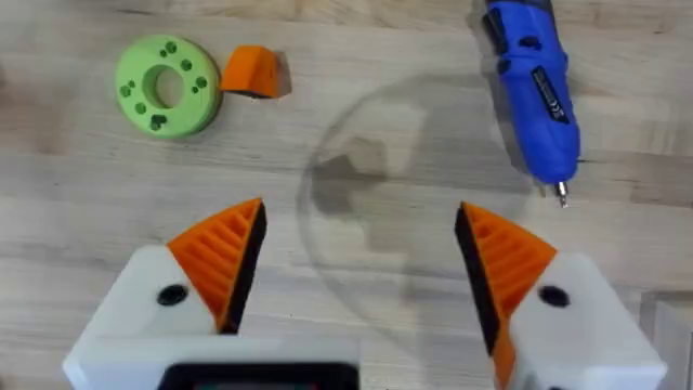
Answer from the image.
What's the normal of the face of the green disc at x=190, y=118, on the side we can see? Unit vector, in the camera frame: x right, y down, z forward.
[-0.06, 0.18, -0.98]
